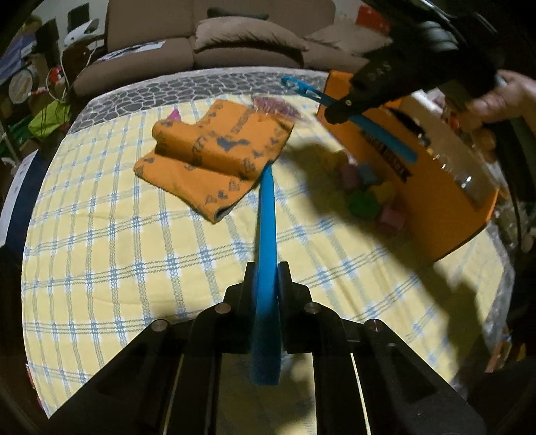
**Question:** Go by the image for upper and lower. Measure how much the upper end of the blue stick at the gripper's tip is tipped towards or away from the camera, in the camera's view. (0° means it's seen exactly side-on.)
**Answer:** away from the camera by 49°

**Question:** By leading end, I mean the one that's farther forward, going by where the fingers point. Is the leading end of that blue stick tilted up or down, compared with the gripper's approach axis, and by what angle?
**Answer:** up by 23°

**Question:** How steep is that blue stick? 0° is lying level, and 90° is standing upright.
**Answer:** 17°

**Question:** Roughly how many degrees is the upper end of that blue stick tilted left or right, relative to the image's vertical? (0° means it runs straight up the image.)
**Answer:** left by 1°

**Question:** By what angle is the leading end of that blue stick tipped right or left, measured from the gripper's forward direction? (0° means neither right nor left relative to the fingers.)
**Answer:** 0°

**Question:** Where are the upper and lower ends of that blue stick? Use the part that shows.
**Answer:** (x=266, y=165) and (x=268, y=385)

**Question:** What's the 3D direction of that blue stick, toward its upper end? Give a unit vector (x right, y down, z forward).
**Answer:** x=-0.01, y=-0.63, z=0.78

